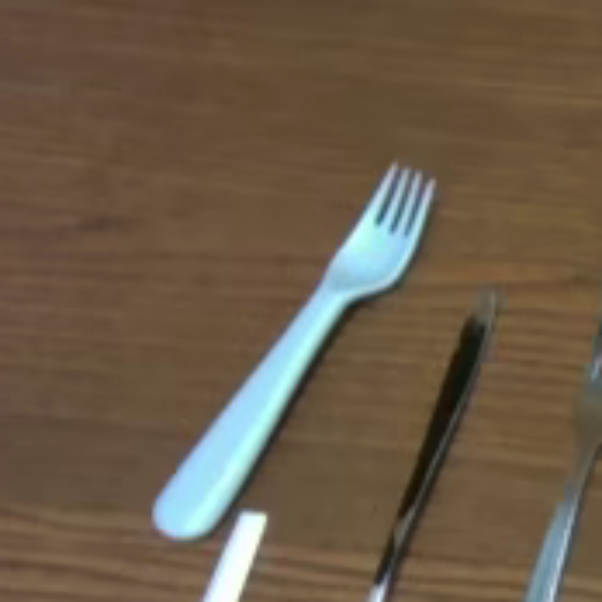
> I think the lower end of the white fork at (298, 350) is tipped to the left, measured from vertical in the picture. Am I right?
yep
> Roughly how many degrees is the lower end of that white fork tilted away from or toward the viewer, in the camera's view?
15° toward the viewer
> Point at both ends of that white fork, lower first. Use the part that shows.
(165, 533) and (425, 177)
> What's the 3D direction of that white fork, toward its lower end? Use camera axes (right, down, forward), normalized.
(-0.54, 0.79, -0.29)
